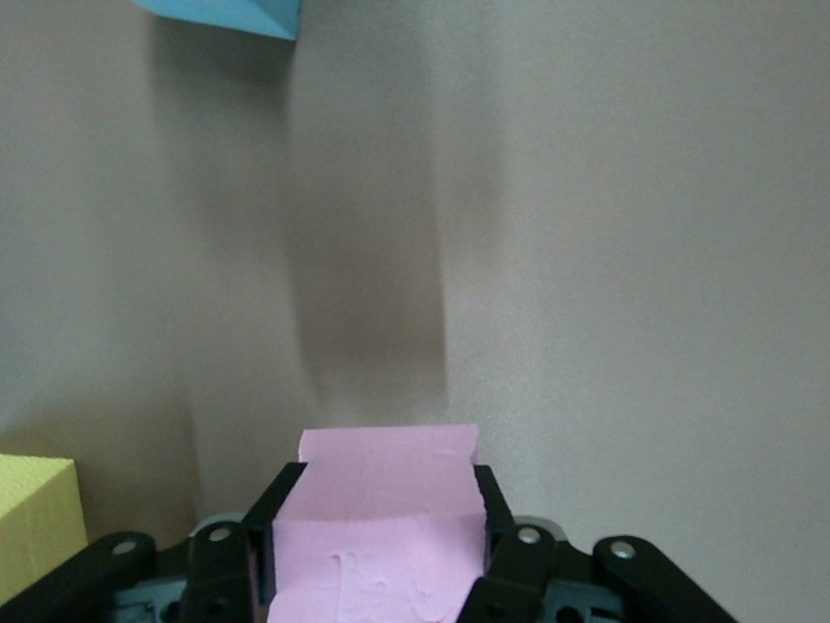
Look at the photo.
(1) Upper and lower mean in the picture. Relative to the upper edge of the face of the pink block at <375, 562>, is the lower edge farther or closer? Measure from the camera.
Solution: Farther.
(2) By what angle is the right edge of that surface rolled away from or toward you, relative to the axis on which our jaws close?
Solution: 3 degrees away.
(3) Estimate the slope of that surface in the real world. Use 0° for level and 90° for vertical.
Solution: 11 degrees.
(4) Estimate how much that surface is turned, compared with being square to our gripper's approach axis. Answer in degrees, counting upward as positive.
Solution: -2
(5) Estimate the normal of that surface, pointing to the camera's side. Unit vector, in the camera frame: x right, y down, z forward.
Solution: (0.05, 0.11, -0.99)
